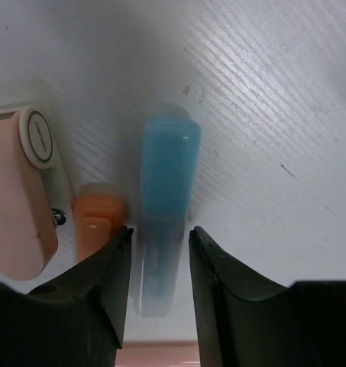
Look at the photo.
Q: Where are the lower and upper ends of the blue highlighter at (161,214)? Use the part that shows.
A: (149,317) and (173,116)
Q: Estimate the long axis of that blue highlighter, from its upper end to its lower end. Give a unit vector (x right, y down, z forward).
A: x=-0.12, y=0.85, z=0.51
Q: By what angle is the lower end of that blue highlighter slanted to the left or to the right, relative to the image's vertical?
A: 7 degrees left.
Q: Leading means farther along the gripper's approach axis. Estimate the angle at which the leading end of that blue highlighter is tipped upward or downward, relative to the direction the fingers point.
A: 73 degrees up.
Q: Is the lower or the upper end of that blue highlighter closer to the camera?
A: Upper.
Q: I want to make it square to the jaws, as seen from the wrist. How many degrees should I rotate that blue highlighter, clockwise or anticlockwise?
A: Turn it 6 degrees anticlockwise.
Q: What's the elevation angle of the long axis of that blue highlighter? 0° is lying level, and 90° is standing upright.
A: 3 degrees.
